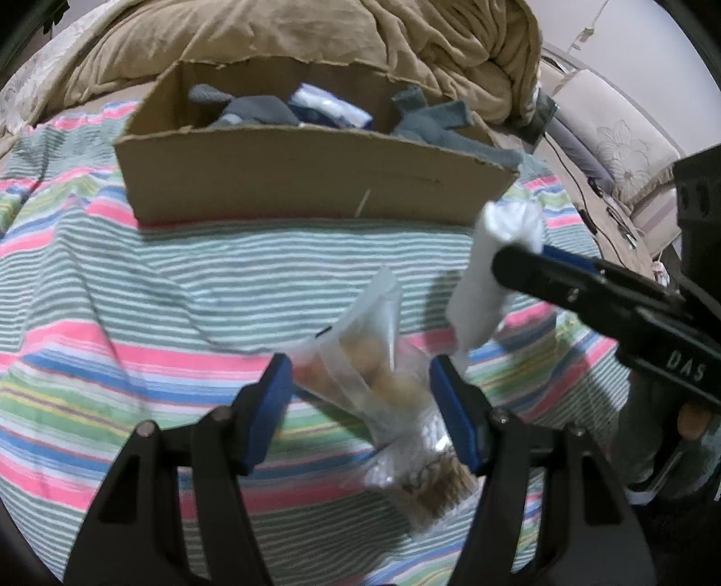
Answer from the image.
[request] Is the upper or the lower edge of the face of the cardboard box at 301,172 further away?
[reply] the lower edge
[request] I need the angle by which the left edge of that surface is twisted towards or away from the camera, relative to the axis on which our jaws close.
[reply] towards the camera by 12°
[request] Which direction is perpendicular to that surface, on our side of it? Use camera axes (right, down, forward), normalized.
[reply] [0.20, 0.92, -0.34]
